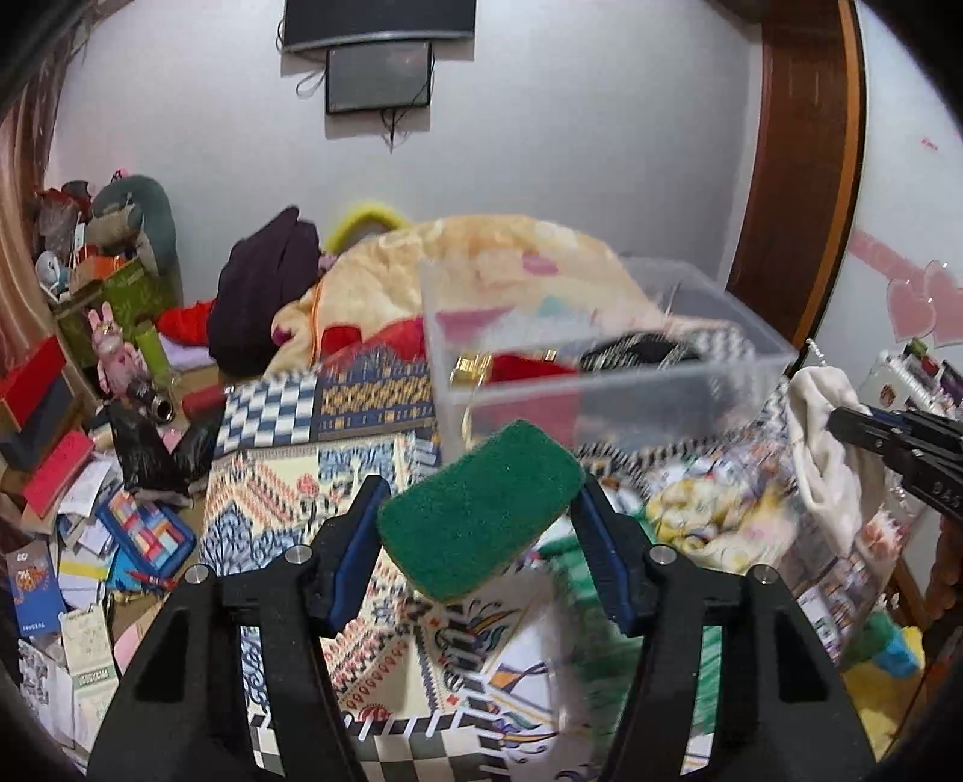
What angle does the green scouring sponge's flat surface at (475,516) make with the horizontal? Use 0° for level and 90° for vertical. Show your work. Normal (right, down, forward): x=0.03, y=-0.60, z=-0.80
Up: x=0.02, y=-0.76, z=-0.65
Result: 12 degrees
